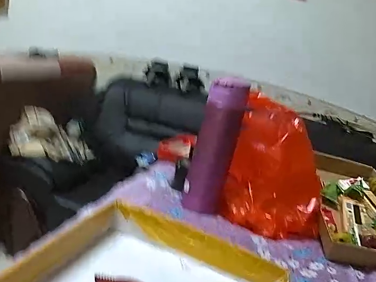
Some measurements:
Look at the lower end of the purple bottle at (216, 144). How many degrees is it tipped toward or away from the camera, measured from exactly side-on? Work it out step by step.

Ends: lower (197, 212); upper (231, 76)
Axis, upper to lower (right, down, forward): [-0.24, 0.97, 0.07]
Result: Away by 3 degrees

